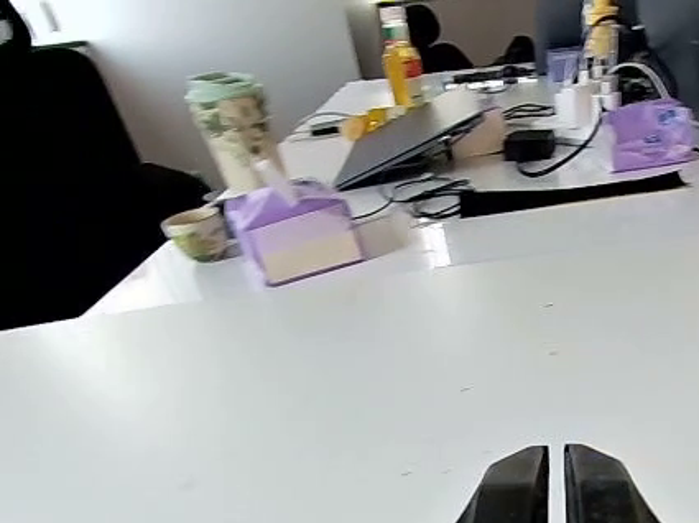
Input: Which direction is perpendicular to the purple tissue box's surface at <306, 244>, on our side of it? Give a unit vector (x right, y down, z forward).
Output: (0.21, 0.19, -0.96)
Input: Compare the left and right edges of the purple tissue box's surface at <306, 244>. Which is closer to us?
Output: the left edge
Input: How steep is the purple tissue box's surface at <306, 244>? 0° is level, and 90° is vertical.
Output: 84°
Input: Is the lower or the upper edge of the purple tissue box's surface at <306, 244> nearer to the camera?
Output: the upper edge
